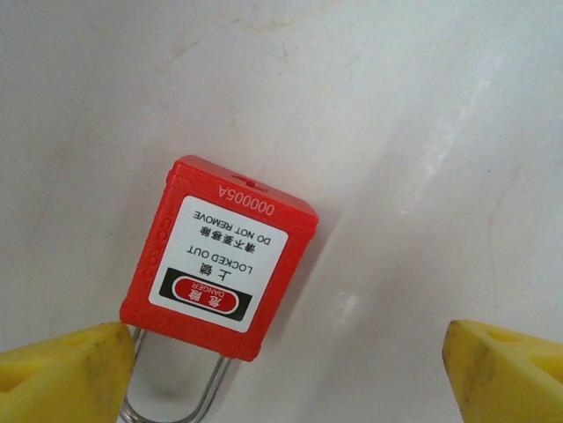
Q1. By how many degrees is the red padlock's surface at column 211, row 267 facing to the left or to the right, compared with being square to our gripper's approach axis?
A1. 7 degrees right.

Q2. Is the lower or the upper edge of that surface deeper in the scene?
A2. Lower.

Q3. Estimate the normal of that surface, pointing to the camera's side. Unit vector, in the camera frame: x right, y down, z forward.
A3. (0.10, 0.24, -0.97)

